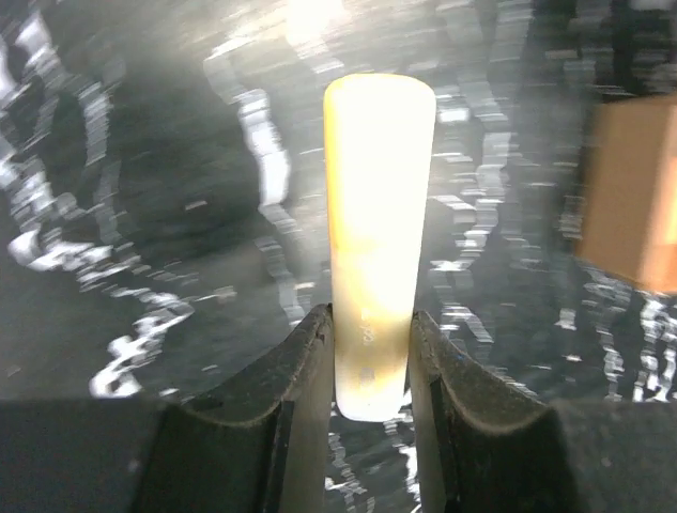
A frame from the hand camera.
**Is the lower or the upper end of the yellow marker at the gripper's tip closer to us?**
The upper end.

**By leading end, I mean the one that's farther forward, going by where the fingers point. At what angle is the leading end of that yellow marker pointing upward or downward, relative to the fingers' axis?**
73° upward.

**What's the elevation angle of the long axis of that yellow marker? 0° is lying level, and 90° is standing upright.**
13°.

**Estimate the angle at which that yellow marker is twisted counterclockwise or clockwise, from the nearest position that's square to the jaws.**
2° clockwise.

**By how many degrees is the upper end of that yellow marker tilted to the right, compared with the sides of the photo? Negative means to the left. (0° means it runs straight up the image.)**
2

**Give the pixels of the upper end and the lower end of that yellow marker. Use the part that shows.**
(381, 74) and (367, 420)

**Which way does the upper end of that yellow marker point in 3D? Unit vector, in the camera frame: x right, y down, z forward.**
(-0.01, -0.84, -0.54)

